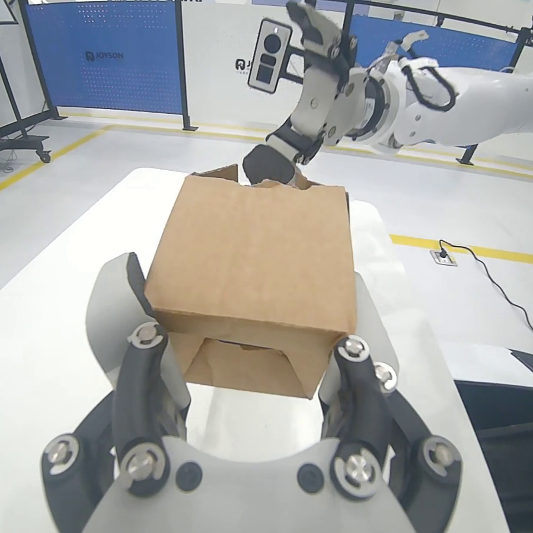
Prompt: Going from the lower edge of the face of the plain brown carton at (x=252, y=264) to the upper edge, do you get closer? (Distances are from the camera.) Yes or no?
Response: No.

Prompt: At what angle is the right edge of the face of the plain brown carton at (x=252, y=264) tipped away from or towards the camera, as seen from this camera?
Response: Away by 2°.

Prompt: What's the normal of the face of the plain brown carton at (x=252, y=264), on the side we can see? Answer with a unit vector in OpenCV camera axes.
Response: (0.06, -0.56, -0.83)

